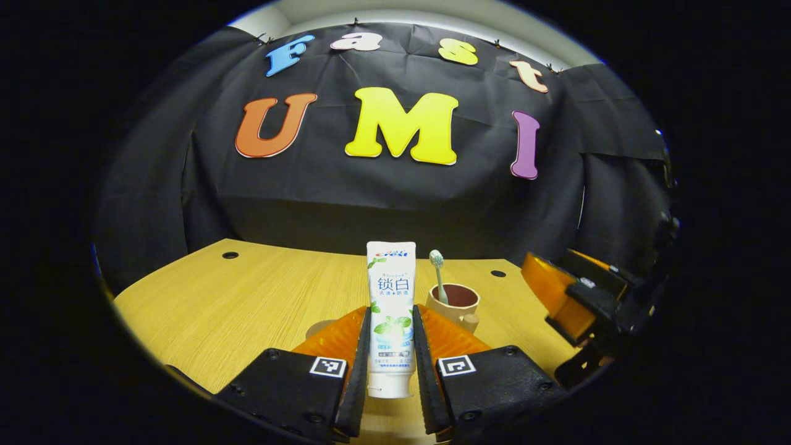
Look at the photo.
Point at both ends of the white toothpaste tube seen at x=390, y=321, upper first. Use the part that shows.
x=392, y=241 and x=389, y=399
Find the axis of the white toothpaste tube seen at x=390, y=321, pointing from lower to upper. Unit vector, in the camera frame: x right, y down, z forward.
(0.01, -0.87, 0.50)
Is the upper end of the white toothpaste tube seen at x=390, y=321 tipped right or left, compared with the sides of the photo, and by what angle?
Right by 1°.
